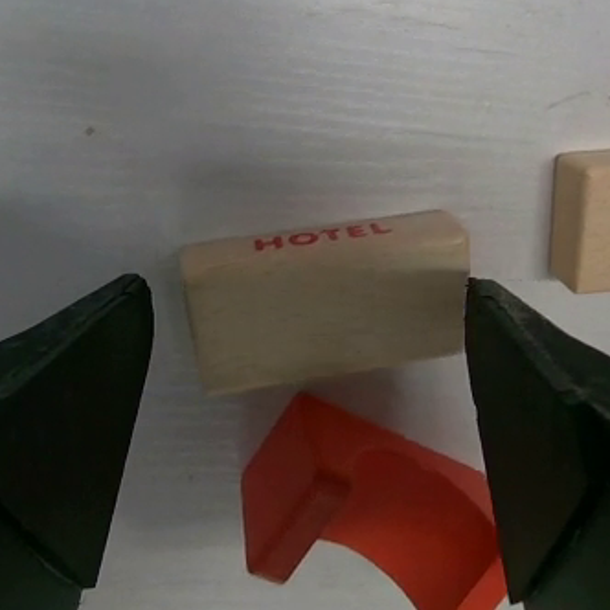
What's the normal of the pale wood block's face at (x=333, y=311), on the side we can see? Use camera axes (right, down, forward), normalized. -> x=0.15, y=0.38, z=-0.91
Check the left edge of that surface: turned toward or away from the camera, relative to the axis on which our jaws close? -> Toward.
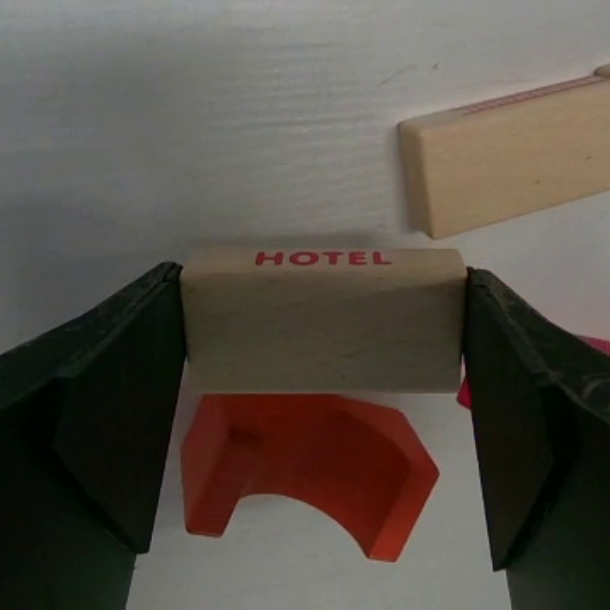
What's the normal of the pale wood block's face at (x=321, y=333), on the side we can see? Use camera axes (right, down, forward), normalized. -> x=-0.08, y=0.47, z=-0.88
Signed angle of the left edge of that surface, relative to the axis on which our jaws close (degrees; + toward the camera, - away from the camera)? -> -1
